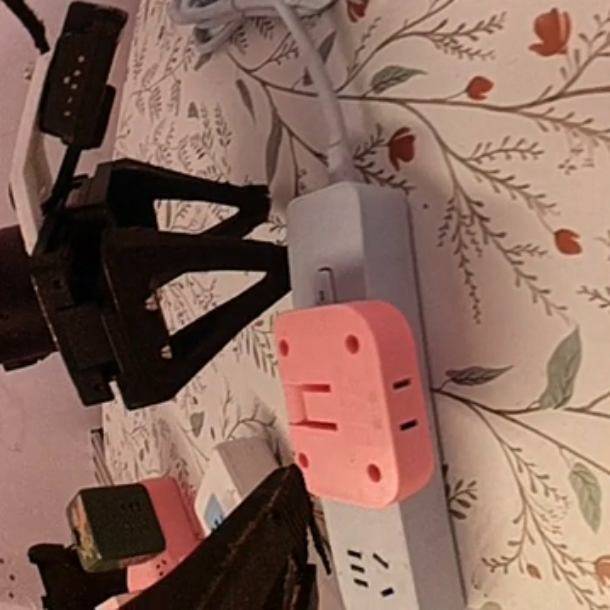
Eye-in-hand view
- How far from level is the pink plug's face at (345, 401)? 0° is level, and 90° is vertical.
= 3 degrees
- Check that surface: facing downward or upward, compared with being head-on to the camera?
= Down
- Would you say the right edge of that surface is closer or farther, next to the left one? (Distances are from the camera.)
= Closer
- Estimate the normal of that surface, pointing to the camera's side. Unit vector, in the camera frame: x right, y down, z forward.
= x=-0.82, y=0.11, z=-0.57
